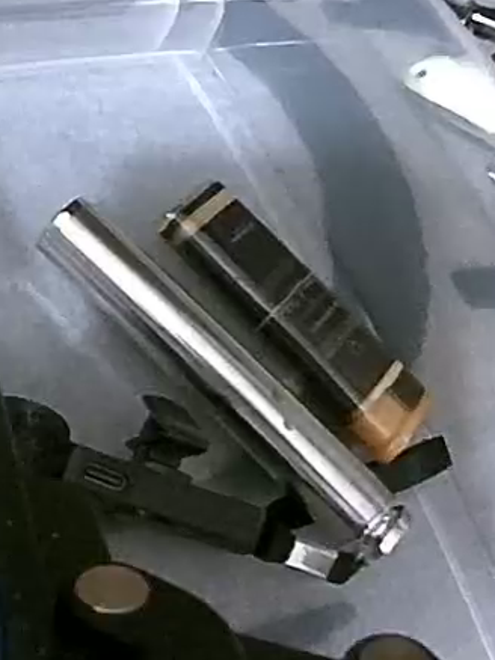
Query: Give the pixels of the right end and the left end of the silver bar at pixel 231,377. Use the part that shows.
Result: 403,537 and 54,217
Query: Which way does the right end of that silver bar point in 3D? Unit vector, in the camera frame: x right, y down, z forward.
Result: (0.75, 0.66, 0.01)
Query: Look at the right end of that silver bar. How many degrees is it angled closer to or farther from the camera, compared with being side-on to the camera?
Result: Farther from the camera by 2°
